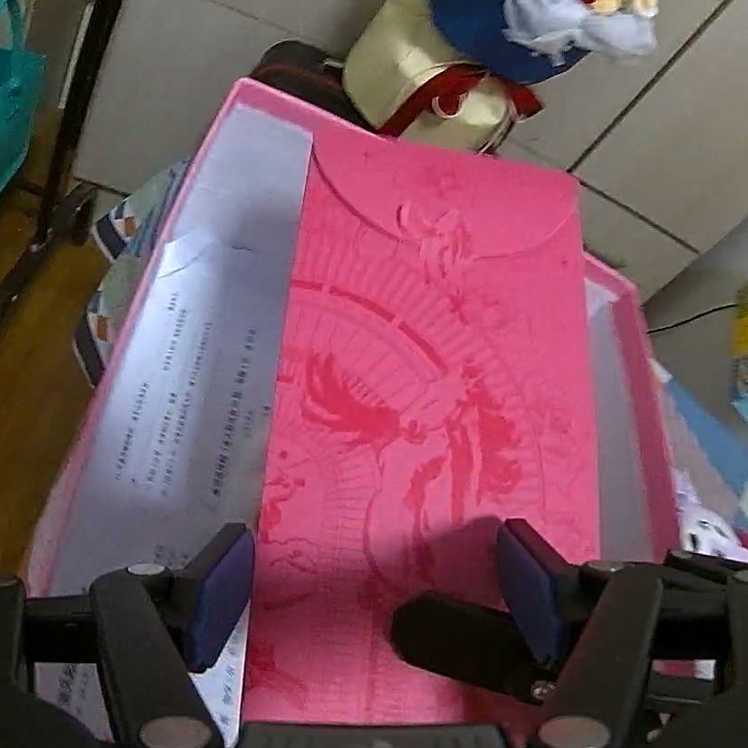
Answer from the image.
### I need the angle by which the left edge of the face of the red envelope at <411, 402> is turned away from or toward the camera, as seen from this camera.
Toward by 14°

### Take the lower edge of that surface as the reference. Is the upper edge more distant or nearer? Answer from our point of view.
More distant

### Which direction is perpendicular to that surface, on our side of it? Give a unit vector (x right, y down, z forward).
x=0.18, y=-0.37, z=-0.91

